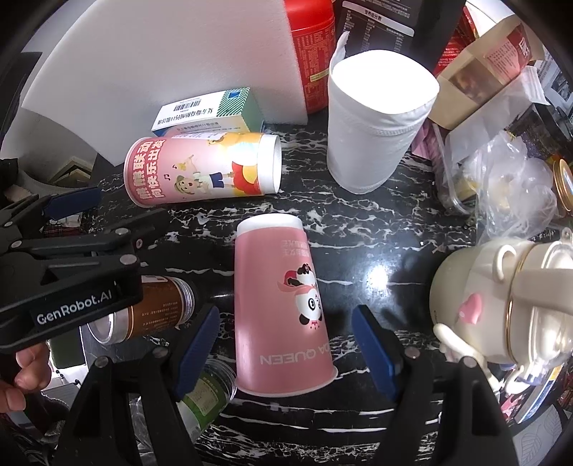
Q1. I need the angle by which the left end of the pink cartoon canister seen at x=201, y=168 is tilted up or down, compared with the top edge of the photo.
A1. 6 degrees down

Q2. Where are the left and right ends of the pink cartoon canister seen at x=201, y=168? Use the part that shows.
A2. x=123, y=180 and x=281, y=164

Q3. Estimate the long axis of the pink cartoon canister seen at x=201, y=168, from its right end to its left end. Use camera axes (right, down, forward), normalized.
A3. (-1.00, -0.02, 0.04)

